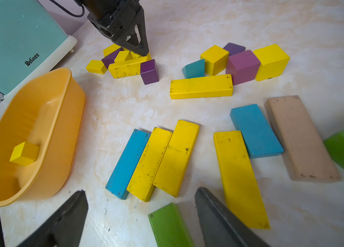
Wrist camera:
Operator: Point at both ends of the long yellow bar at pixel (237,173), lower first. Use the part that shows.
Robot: (253,228) and (225,130)
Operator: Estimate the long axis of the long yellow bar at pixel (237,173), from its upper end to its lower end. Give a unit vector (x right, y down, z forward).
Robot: x=0.06, y=0.86, z=-0.51
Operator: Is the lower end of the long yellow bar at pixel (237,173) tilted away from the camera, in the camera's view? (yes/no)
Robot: no
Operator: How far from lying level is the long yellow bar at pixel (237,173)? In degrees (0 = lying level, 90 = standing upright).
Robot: 1 degree
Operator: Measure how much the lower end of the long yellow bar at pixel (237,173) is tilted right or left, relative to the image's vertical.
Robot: 16 degrees right
